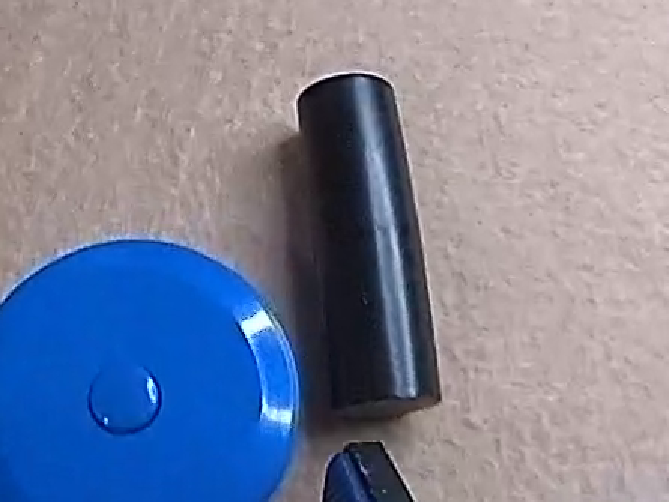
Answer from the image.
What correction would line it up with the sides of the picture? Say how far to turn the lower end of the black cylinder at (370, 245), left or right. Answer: Turn it left by 8°.
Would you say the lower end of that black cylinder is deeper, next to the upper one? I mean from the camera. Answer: No.
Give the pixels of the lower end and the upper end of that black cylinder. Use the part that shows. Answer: (390, 419) and (343, 73)
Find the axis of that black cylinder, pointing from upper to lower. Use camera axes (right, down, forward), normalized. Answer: x=0.12, y=0.95, z=-0.30
